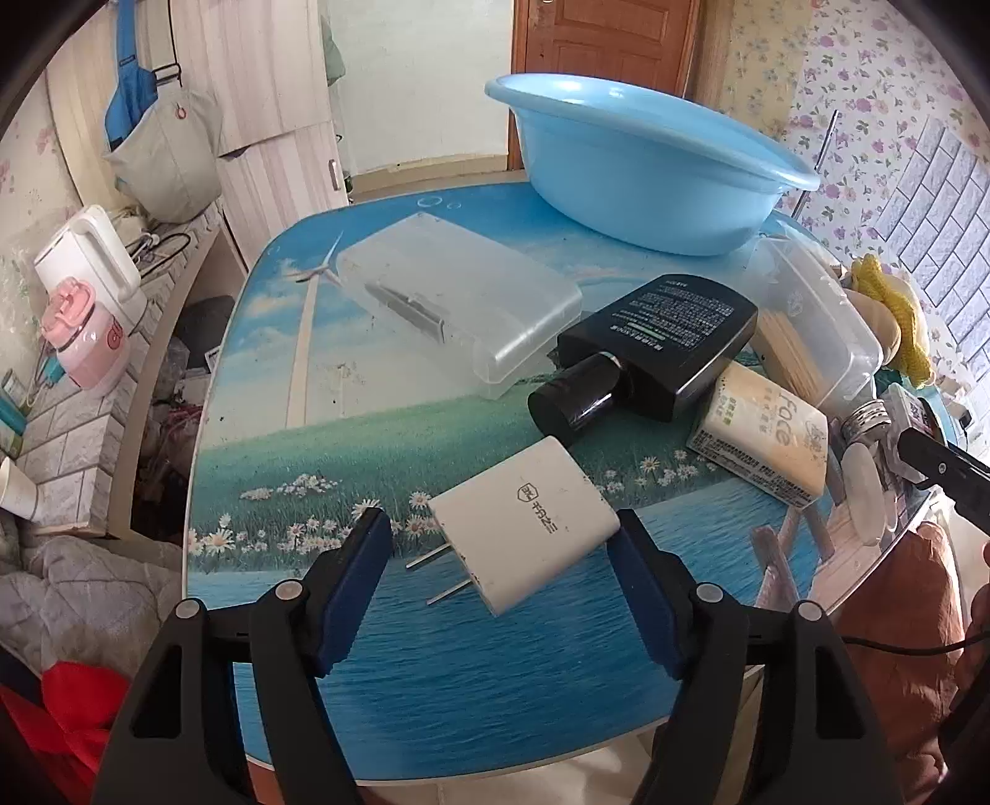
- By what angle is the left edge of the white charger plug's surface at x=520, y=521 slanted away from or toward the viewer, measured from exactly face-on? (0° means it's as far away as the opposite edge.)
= 3° toward.
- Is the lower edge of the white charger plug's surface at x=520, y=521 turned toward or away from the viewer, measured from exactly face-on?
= Toward.
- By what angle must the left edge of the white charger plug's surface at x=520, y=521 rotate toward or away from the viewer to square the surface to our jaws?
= Turn it 1° toward the viewer.
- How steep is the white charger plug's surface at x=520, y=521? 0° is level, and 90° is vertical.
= 1°.
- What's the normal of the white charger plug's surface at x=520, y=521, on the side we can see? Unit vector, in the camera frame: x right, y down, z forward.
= (0.00, -0.58, -0.81)
